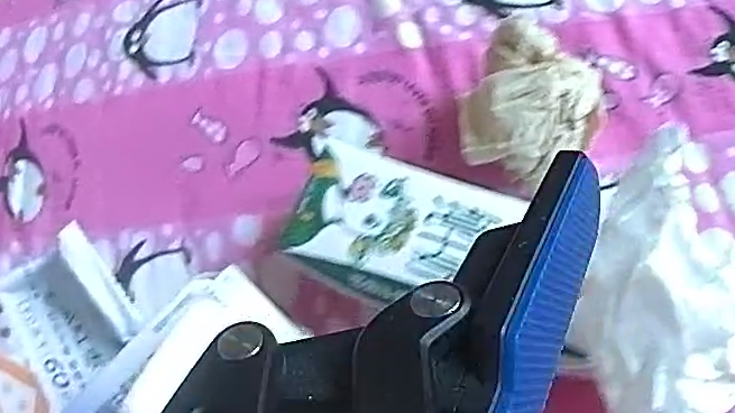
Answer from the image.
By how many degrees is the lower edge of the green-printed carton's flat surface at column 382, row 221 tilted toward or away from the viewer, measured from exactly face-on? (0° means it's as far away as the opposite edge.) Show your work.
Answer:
Normal (right, down, forward): [-0.28, -0.44, -0.85]
Result: toward by 26°
